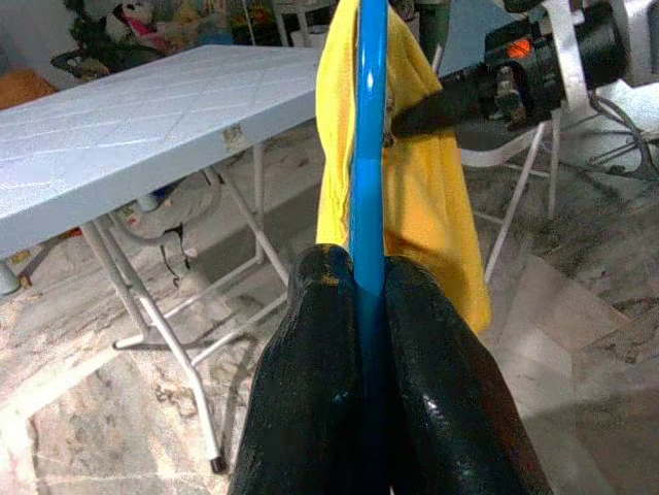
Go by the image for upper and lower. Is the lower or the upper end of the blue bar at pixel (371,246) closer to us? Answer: lower
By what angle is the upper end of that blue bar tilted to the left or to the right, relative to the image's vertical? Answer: 1 degree left
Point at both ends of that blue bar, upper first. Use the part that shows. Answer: (366,0) and (375,494)
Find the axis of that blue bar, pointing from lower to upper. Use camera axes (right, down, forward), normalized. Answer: x=0.03, y=-0.91, z=0.42
